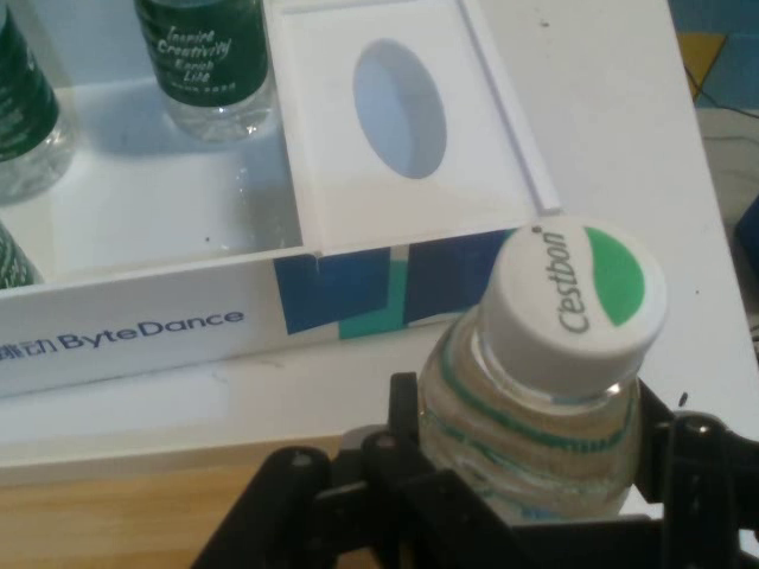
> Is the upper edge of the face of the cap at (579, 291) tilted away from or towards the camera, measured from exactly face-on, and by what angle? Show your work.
Normal (right, down, forward): (0.05, -0.61, -0.79)
Result: 39° away from the camera
